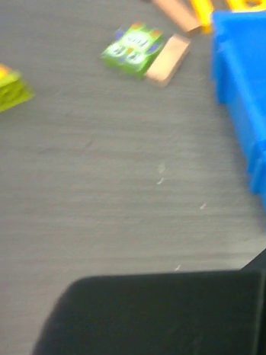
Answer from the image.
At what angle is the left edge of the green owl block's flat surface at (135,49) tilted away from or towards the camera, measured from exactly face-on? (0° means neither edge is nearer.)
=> Away by 8 degrees
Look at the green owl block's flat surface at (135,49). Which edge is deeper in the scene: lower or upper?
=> Upper
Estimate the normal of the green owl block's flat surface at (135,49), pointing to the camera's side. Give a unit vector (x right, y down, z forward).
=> (-0.16, -0.40, -0.90)
